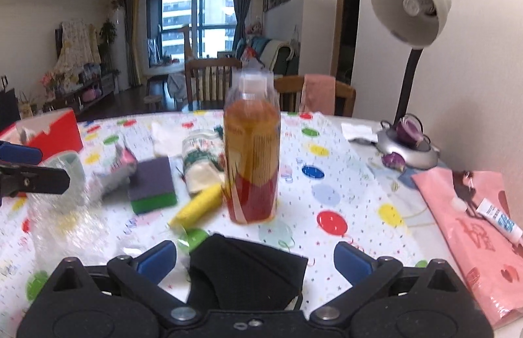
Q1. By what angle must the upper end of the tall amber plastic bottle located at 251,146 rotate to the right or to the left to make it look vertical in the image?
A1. 0 degrees

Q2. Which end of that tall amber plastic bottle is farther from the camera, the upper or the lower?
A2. the lower end

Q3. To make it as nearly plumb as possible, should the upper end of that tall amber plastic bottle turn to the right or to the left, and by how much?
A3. turn it 1 degree to the right

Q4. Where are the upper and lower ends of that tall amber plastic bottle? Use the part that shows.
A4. 252,69 and 251,224

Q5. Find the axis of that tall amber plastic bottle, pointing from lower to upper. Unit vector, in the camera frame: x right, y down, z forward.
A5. [0.02, -0.91, -0.42]

